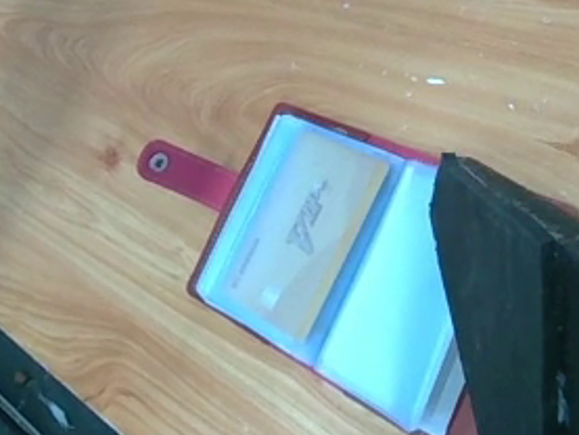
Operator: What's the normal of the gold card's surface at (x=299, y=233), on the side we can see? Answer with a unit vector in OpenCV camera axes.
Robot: x=-0.55, y=-0.30, z=-0.78
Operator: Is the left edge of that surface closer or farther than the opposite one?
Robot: Farther
